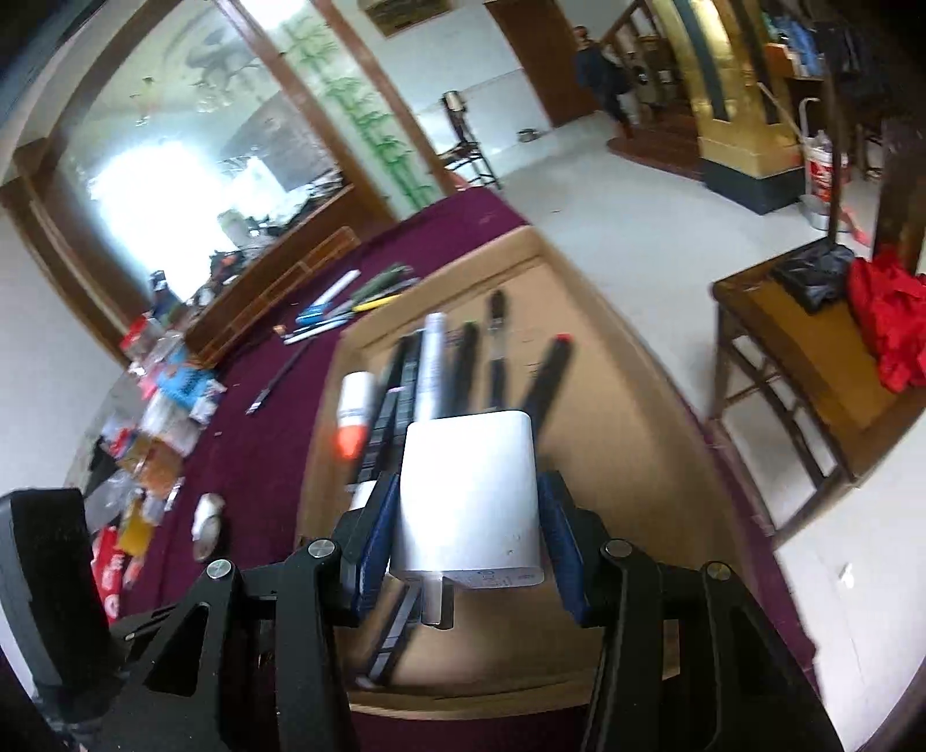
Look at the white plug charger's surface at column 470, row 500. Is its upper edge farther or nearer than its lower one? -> farther
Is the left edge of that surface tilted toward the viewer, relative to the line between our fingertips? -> no
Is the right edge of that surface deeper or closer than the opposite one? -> closer
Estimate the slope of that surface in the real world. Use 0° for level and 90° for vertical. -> 21 degrees
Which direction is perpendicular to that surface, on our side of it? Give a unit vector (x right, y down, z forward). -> x=-0.16, y=-0.62, z=-0.77
